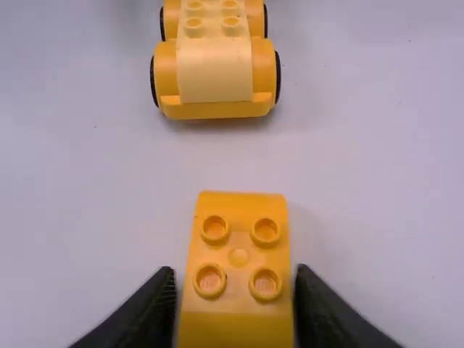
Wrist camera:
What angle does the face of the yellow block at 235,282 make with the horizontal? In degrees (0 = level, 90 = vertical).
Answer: 4°.
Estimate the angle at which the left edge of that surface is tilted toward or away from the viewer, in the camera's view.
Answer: Away by 1°.
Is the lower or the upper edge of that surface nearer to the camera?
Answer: Lower.
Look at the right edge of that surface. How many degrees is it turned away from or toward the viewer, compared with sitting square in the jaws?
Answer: 0°.
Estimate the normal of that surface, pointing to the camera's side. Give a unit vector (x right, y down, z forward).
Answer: [-0.02, -0.51, -0.86]
